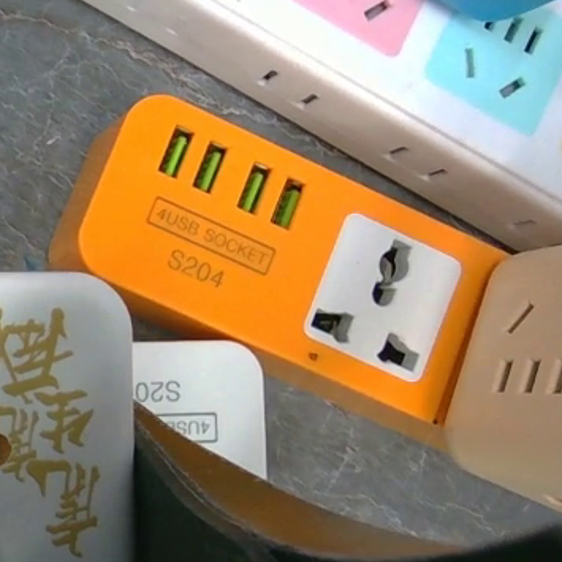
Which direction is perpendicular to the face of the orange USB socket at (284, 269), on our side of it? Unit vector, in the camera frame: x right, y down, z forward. [0.51, -0.05, -0.86]
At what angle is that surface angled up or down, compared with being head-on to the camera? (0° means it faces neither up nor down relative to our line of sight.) up by 4 degrees
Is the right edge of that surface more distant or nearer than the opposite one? more distant
